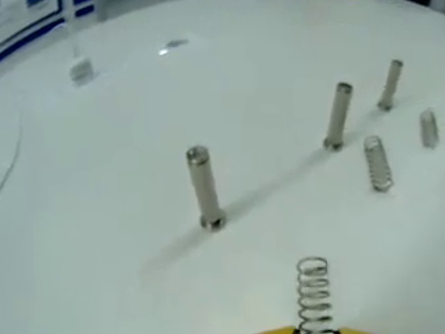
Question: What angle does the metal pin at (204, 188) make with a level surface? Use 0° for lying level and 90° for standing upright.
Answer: 90°

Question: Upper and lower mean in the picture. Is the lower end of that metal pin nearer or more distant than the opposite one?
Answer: more distant

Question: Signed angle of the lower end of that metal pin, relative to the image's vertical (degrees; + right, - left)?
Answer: 13

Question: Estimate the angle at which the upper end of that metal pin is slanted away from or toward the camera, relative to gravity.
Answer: 0°

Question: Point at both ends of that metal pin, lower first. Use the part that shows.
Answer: (215, 230) and (195, 146)

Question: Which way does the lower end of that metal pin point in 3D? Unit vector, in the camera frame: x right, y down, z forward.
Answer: [0.11, 0.72, 0.69]

